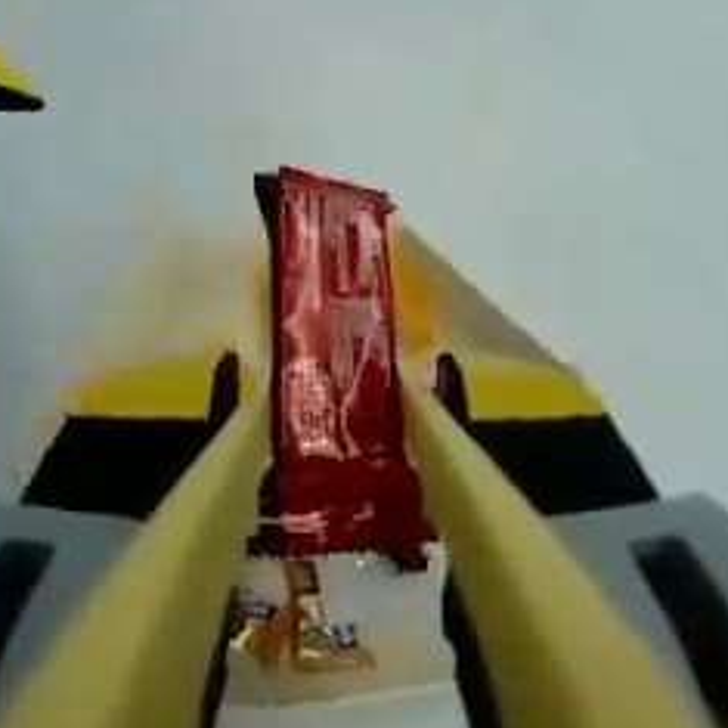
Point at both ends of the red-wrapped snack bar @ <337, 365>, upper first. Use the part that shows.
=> <331, 167> and <343, 561>
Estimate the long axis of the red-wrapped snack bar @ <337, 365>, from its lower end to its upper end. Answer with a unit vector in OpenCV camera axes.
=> [-0.05, -0.89, 0.44]
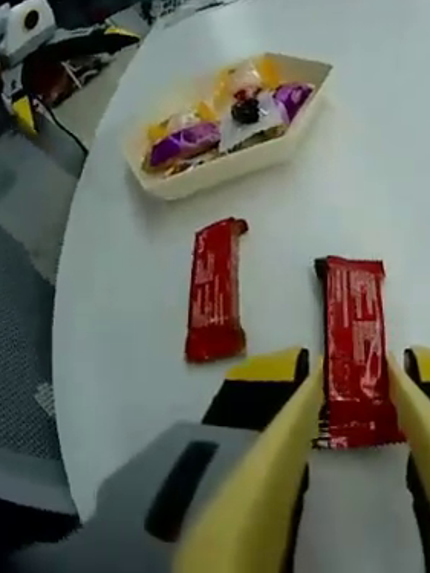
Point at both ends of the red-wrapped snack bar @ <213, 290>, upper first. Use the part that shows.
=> <215, 215> and <217, 364>
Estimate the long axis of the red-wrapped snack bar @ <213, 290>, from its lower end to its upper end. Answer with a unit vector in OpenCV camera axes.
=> [0.01, -0.87, 0.49]
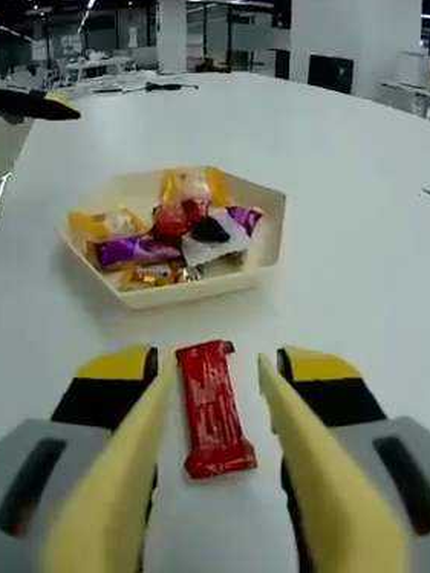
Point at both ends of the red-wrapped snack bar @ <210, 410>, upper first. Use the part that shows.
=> <199, 342> and <222, 477>
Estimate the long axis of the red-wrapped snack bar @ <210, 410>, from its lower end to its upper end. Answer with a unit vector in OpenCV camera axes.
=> [-0.14, -0.71, 0.69]
